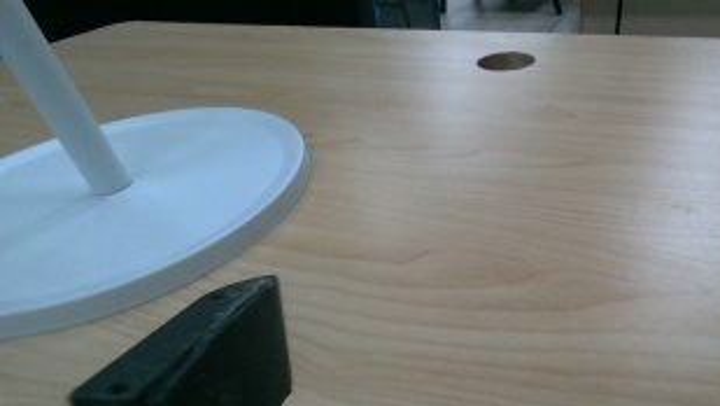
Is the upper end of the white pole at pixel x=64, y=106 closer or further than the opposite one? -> Closer
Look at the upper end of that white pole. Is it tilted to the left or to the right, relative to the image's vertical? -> Left
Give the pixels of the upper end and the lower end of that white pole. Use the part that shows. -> x=3, y=0 and x=111, y=193
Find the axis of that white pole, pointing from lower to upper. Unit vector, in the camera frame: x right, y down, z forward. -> [-0.15, -0.86, -0.48]
